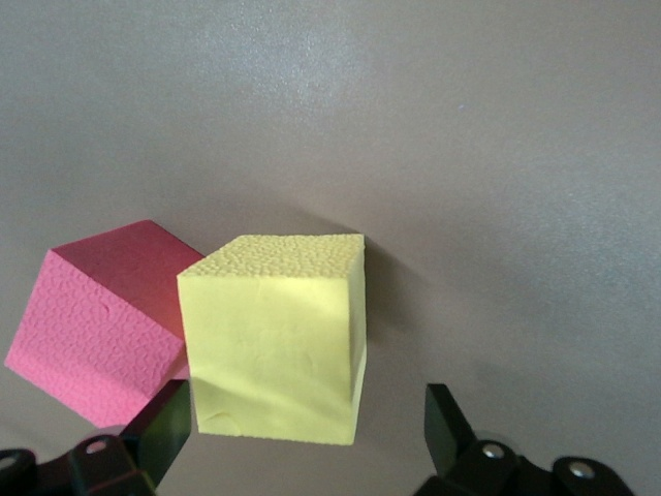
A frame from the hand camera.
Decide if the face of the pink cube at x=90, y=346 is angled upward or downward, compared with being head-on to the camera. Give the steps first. Normal (right, down, forward): [-0.16, 0.23, -0.96]
Result: Downward.
